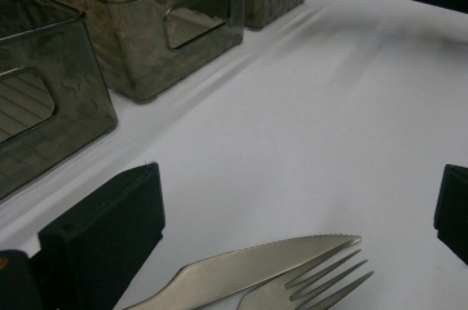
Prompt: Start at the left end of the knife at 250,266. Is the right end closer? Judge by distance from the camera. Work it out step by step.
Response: Ends: right 357,231; left 127,306
Axis, left to right (right, down, forward): [0.97, -0.19, 0.17]
Result: no

